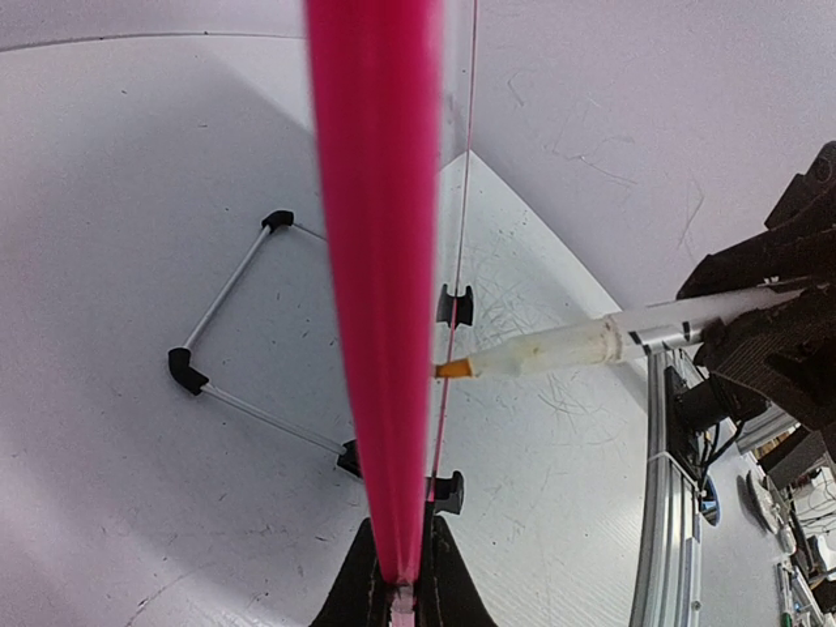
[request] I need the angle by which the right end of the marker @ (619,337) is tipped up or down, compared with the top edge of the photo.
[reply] Up by 14°.
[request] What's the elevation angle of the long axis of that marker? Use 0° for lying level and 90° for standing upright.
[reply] 45°.
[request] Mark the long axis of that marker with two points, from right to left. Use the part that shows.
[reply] (800,285) and (436,378)
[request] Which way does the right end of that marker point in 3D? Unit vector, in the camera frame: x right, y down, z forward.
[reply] [0.98, -0.21, -0.07]
